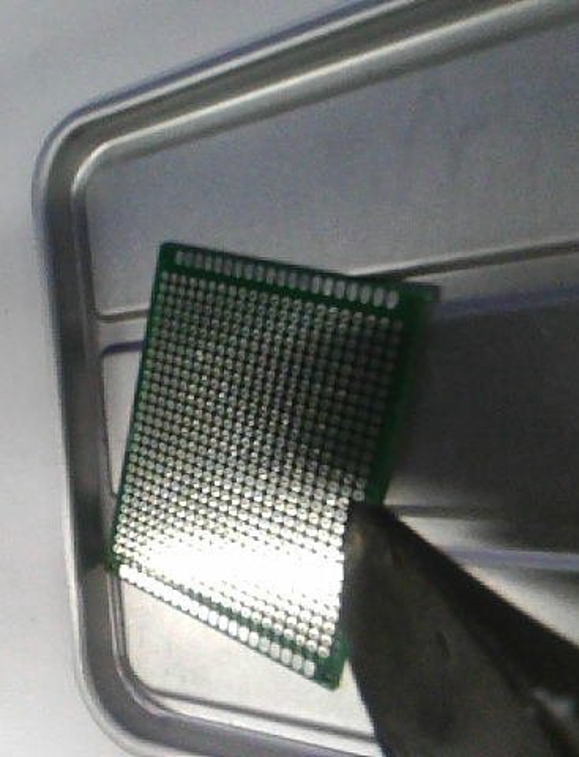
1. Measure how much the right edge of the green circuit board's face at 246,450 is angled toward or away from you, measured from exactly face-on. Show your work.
Normal (right, down, forward): (-0.45, 0.06, -0.89)
Result: toward me by 30°
